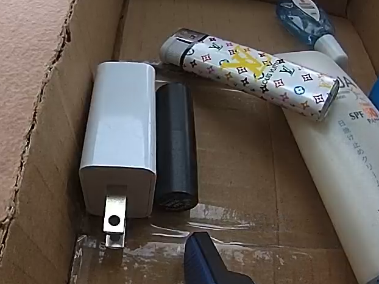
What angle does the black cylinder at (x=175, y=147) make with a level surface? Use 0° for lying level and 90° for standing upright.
1°.
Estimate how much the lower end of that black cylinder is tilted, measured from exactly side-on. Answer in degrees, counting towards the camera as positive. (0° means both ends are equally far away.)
35
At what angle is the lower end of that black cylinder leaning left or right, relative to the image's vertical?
1° right.
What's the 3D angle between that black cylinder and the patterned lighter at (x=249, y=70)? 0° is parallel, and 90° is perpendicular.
55°.
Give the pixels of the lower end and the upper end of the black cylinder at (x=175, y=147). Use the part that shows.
(x=176, y=212) and (x=173, y=82)
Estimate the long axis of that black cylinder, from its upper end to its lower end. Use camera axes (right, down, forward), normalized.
x=0.04, y=0.82, z=-0.57
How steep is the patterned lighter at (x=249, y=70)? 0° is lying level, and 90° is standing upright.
13°.
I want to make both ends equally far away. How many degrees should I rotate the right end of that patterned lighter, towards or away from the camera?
Turn it 20° away from the camera.
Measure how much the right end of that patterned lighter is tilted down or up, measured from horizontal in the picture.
19° down.
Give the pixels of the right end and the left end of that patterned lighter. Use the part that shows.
(x=333, y=102) and (x=162, y=42)
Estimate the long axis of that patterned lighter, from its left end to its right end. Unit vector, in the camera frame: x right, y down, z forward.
x=0.84, y=0.38, z=-0.39
